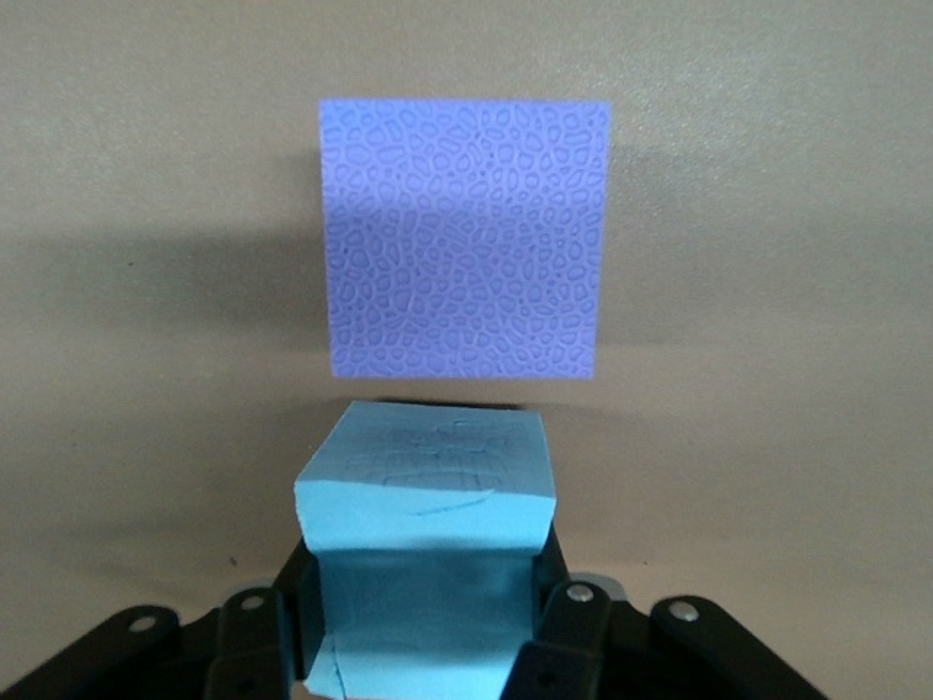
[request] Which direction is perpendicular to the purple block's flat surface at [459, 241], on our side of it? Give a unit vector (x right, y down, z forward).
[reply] x=0.00, y=0.27, z=-0.96
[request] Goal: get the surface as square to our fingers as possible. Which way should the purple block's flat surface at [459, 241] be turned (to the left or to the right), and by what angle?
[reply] 0 deg
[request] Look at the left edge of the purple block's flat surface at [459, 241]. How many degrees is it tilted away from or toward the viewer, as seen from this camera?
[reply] Away by 1 deg
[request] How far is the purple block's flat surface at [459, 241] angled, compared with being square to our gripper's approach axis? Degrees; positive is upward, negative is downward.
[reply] -9
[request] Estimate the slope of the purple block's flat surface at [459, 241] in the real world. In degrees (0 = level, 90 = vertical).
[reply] 2 deg
